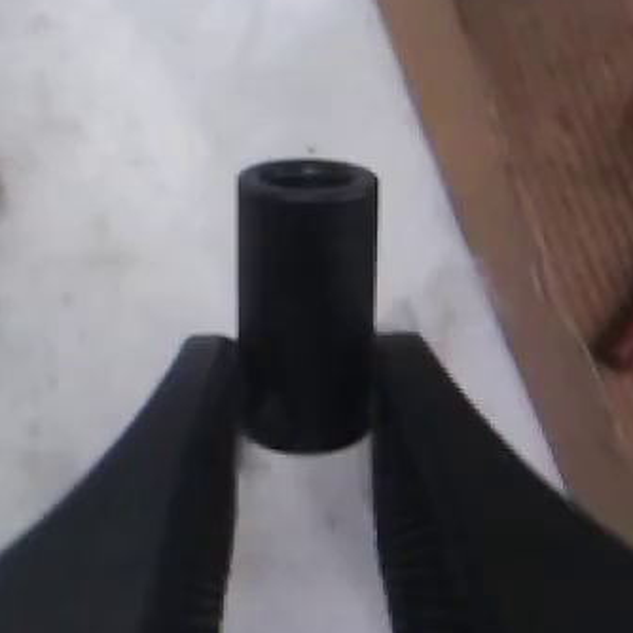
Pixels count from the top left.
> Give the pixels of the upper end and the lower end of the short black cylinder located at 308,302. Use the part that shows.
311,159 and 304,452
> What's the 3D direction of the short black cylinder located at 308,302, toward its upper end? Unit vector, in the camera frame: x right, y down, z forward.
x=0.03, y=-0.89, z=-0.46
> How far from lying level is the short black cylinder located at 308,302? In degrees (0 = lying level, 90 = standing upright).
19°.
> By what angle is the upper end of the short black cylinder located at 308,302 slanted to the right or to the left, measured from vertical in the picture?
2° right.
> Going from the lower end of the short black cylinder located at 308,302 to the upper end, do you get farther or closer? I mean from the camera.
Closer.
